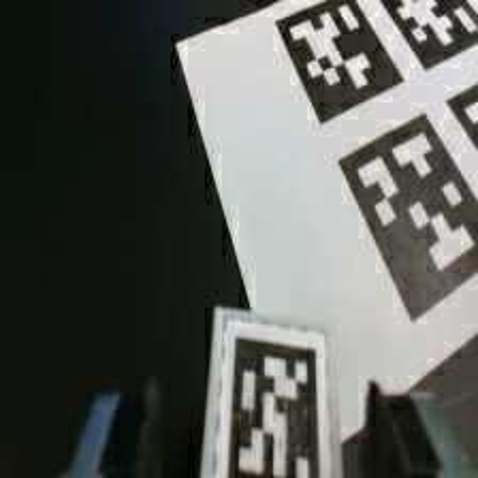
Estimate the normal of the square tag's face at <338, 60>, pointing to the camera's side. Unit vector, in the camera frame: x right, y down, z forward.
(0.01, -0.60, -0.80)

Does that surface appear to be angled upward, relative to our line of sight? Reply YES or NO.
YES

